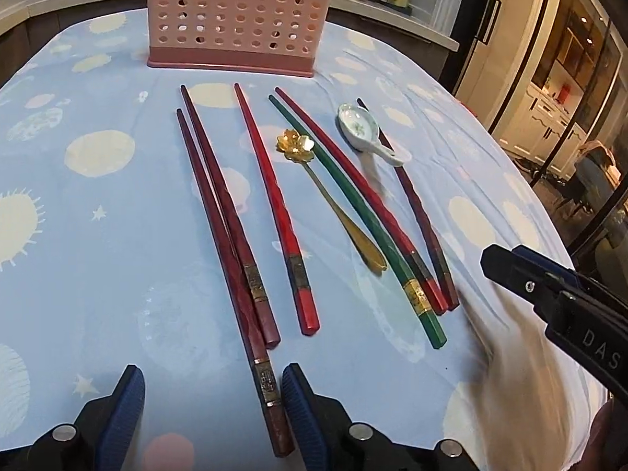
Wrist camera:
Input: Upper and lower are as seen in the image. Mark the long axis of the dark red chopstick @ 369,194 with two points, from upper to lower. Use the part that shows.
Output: 276,88 and 443,313
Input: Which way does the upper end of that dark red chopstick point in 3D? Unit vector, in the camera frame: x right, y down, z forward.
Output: x=-0.43, y=-0.76, z=0.49
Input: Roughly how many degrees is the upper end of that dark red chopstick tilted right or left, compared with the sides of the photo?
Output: 37 deg left
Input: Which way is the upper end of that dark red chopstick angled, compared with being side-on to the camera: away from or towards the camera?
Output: away
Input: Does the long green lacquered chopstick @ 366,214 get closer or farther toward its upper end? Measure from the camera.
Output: farther
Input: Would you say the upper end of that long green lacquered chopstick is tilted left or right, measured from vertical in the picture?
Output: left
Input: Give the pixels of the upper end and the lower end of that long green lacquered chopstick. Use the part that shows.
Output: 269,96 and 442,346
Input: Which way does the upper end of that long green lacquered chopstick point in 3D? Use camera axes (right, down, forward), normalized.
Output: x=-0.43, y=-0.76, z=0.49
